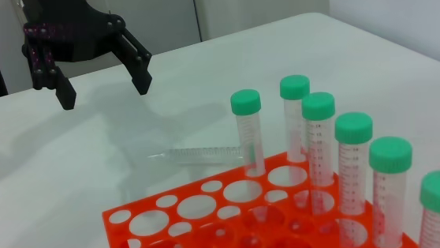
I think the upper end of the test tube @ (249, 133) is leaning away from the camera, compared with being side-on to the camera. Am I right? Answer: no
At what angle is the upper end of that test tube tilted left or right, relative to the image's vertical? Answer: left by 9°
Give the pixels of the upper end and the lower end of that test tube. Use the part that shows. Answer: (243, 89) and (256, 176)
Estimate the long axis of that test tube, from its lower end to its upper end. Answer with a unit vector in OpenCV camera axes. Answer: x=-0.16, y=-0.81, z=-0.56
